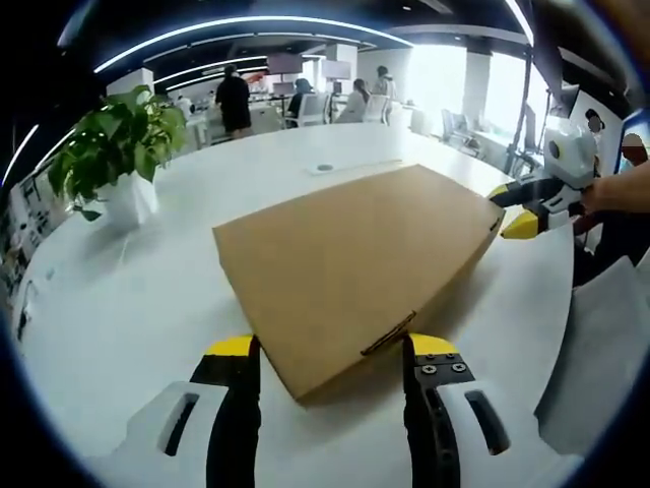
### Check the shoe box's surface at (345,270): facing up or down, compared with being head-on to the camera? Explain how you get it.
Normal (right, down, forward): [0.01, -0.74, -0.68]
Result: up

